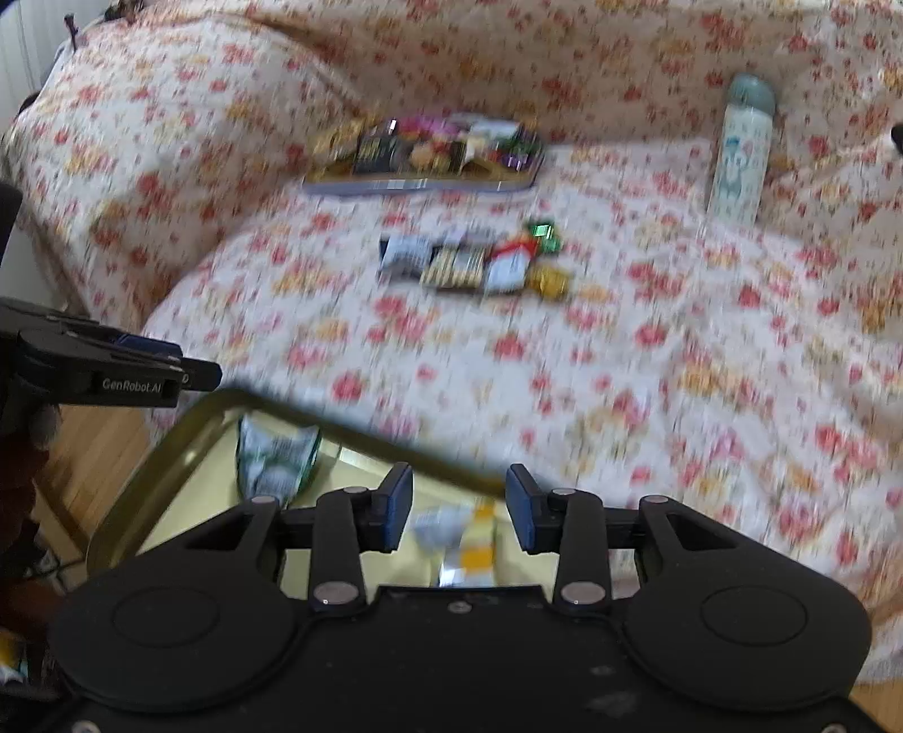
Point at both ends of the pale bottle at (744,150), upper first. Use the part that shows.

(755,75) and (727,224)

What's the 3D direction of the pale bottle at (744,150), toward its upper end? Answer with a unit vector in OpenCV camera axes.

(0.08, -0.84, -0.54)

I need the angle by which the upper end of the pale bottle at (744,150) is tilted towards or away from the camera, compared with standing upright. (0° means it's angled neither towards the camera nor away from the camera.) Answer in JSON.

{"direction": "away", "degrees": 20}

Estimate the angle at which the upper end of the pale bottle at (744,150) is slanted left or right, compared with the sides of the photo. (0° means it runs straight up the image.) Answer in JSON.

{"direction": "right", "degrees": 10}

